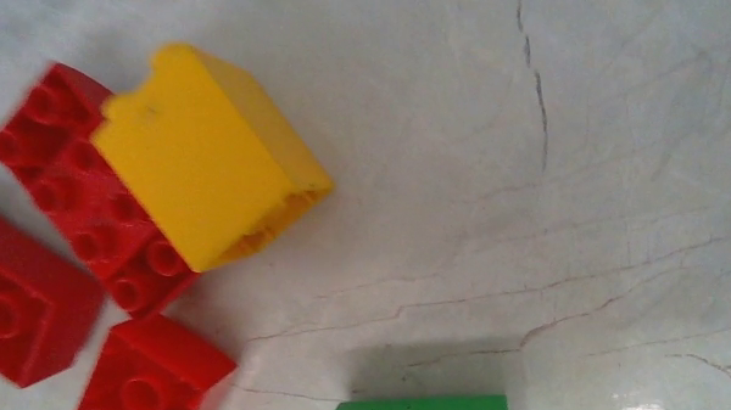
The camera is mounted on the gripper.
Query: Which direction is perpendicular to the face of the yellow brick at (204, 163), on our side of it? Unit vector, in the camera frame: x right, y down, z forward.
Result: (-0.21, 0.06, -0.98)
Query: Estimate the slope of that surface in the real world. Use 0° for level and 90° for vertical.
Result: 1°
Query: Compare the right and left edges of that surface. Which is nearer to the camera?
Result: the right edge
